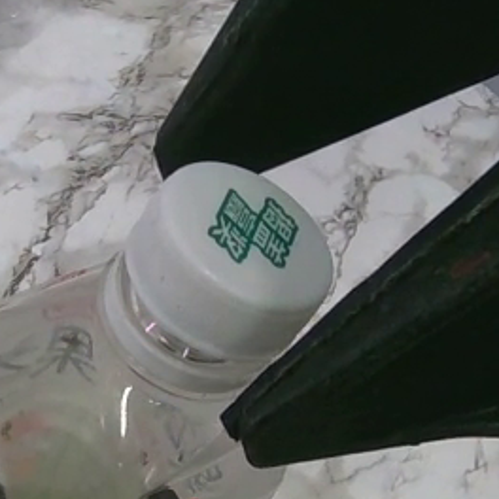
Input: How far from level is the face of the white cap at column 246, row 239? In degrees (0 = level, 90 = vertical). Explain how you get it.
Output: Normal (right, down, forward): x=0.48, y=-0.63, z=-0.61
Up: x=0.42, y=-0.56, z=-0.71
Result: 8°
